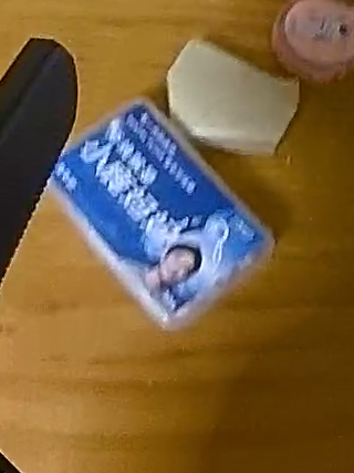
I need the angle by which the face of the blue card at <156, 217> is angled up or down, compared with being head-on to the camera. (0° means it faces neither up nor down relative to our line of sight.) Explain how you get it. Normal (right, down, forward): [0.05, -0.21, -0.98]
Result: 14 degrees up
